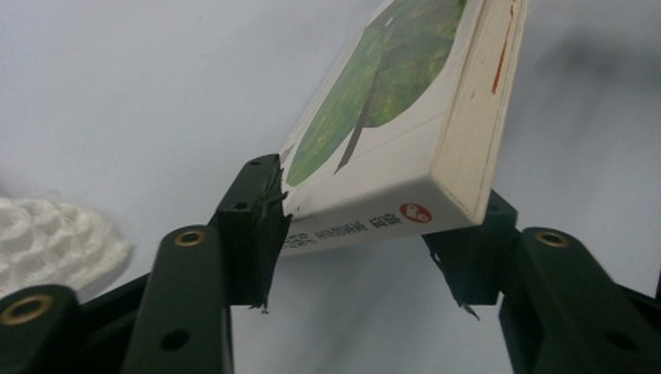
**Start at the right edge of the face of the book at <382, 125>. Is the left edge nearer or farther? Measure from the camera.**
Farther

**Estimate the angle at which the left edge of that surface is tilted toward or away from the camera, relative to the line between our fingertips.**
Away from the camera by 46°

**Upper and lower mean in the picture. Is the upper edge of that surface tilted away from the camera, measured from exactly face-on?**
Yes

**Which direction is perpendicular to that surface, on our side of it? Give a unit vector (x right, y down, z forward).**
(-0.73, -0.57, -0.39)

